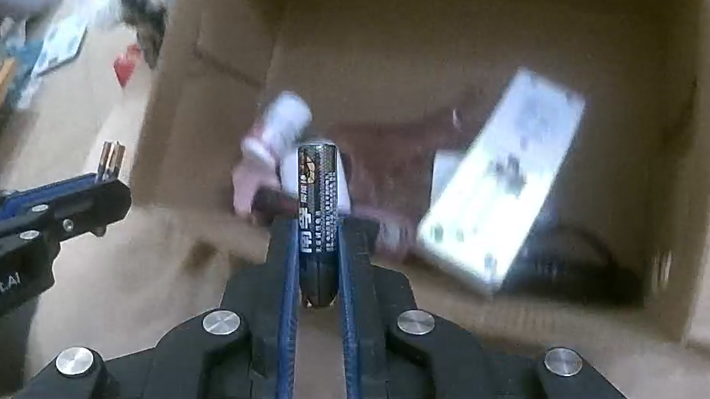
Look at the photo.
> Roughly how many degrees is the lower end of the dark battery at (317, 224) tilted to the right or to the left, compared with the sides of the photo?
1° to the right
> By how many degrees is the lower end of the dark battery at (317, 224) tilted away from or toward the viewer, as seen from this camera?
11° toward the viewer
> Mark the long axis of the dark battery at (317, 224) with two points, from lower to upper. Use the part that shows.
(319, 307) and (316, 141)
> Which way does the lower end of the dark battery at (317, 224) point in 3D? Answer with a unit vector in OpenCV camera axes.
x=0.04, y=0.97, z=-0.24
